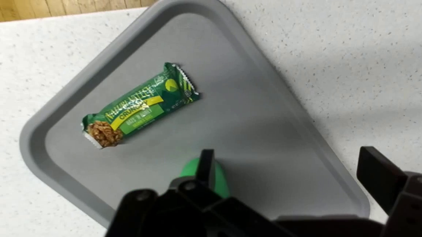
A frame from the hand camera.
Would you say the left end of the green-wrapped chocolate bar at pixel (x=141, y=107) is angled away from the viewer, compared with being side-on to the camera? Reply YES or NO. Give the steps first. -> Ends: left (x=88, y=139); right (x=189, y=78)
Axis, right to left (right, down, forward): (-0.85, 0.51, 0.11)
Result: YES
